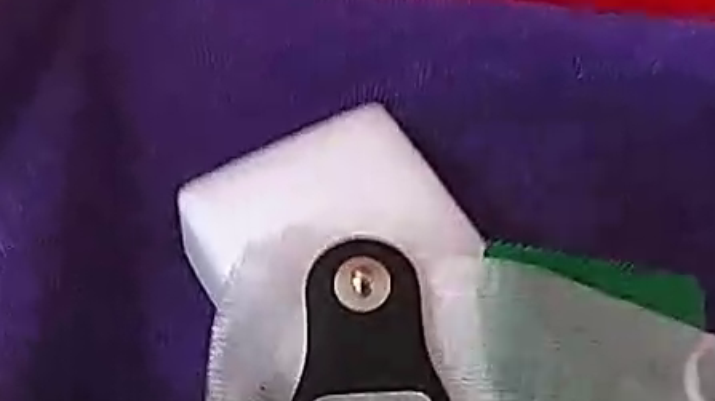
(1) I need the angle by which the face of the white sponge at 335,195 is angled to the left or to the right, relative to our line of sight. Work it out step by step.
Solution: Normal (right, down, forward): (0.05, -0.54, -0.84)
Result: Right by 2 deg.
